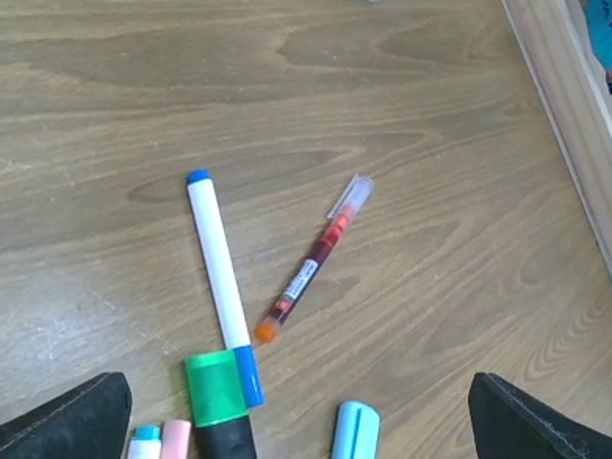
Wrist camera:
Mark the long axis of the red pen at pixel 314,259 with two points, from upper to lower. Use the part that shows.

368,176 and 261,341

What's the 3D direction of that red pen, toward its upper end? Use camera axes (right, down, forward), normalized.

x=0.42, y=-0.60, z=0.68

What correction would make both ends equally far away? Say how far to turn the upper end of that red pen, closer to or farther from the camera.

Turn it 43 deg closer to the camera

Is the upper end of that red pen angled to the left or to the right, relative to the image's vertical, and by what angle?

33 deg to the right

